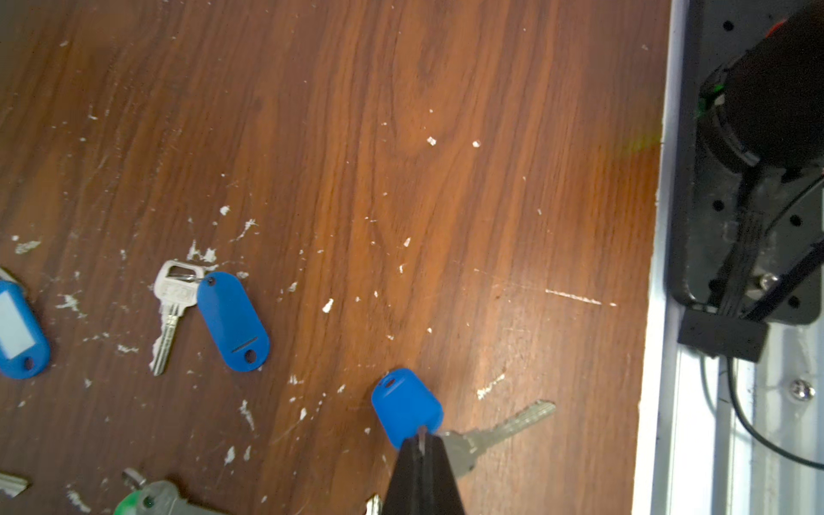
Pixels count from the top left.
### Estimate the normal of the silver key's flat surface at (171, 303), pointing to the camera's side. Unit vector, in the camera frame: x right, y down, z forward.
x=0.01, y=-0.18, z=-0.98

